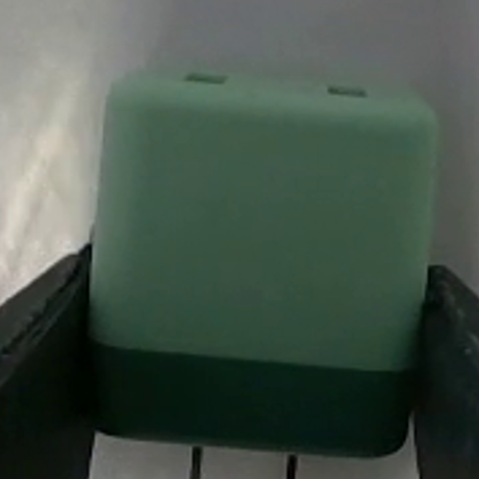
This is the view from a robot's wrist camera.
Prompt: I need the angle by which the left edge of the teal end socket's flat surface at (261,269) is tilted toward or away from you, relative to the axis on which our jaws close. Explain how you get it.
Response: Normal (right, down, forward): (-0.03, 0.15, -0.99)
Line between the fingertips: (1.00, 0.01, -0.07)
Result: 2° toward me.

